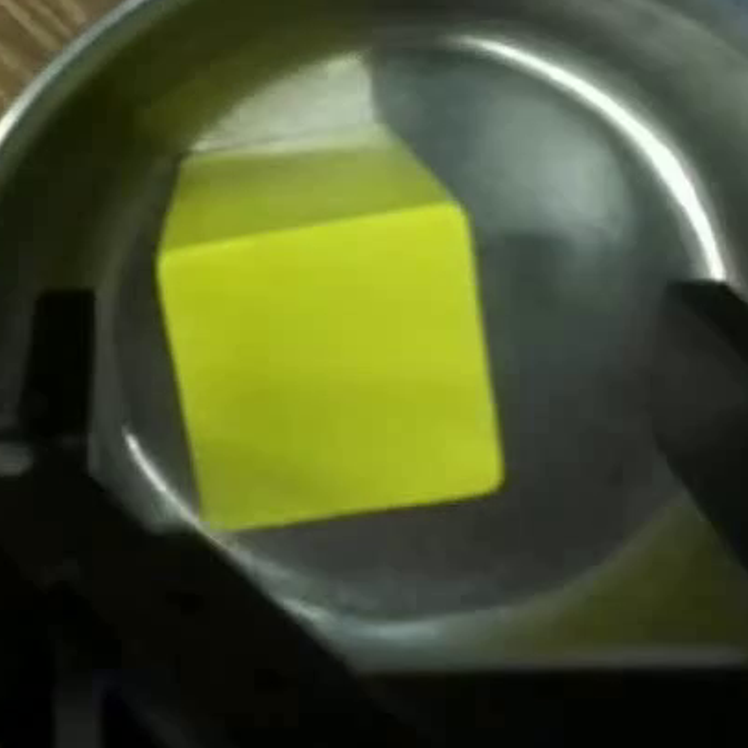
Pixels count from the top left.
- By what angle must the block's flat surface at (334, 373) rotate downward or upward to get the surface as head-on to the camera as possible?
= Turn it 19° up.
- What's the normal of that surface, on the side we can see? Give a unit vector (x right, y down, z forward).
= (0.08, 0.32, -0.94)
